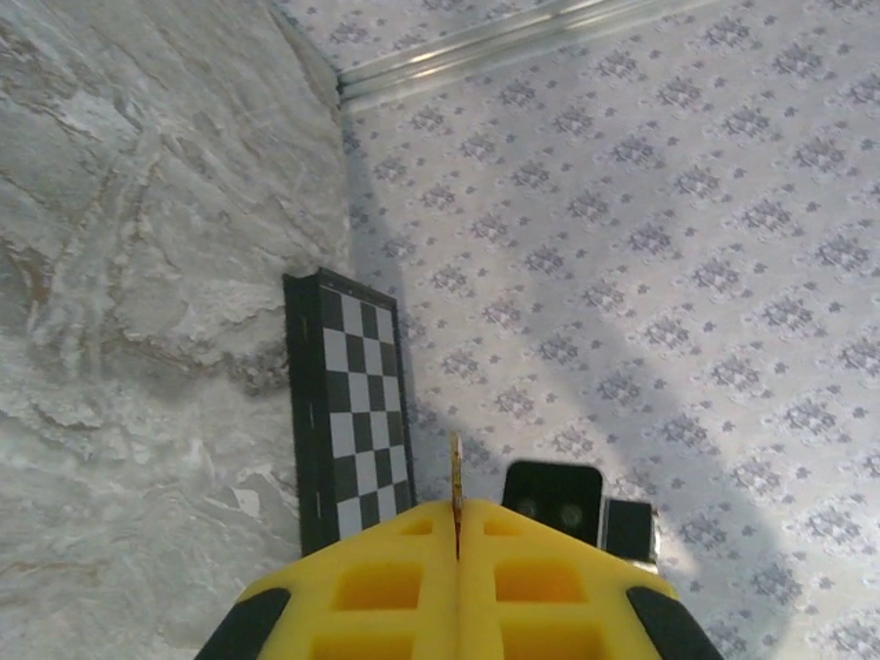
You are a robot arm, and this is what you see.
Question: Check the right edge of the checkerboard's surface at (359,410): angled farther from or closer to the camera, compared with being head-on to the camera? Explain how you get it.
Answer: Normal (right, down, forward): (0.94, -0.16, -0.31)
Result: Farther.

